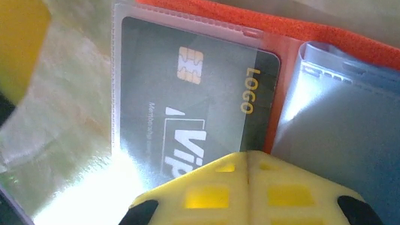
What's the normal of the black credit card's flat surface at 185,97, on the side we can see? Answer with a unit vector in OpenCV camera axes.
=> [-0.49, 0.42, -0.76]
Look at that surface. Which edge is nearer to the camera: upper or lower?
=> upper
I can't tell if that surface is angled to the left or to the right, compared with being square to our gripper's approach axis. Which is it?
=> left
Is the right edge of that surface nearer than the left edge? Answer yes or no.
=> yes
